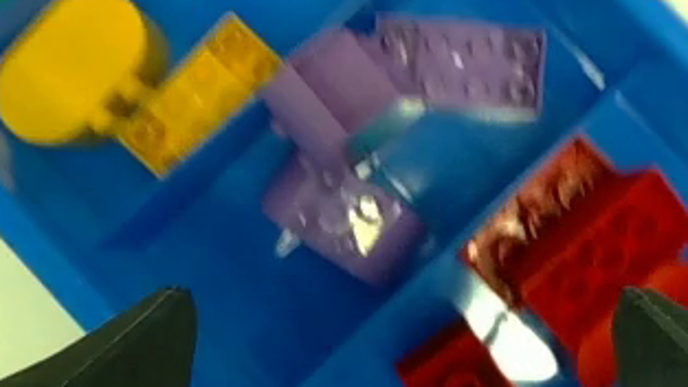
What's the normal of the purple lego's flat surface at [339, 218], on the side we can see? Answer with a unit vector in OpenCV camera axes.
[-0.09, -0.05, -0.99]
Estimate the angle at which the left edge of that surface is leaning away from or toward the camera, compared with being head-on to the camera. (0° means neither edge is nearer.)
Away from the camera by 6 degrees
